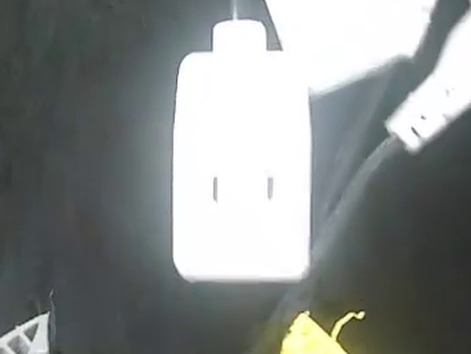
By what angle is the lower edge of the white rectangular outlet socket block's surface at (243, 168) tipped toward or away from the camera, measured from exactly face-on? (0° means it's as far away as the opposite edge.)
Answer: 1 degree toward the camera
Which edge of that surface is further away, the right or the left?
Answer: the right edge
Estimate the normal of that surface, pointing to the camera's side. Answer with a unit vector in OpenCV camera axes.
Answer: (0.13, -0.01, -0.99)
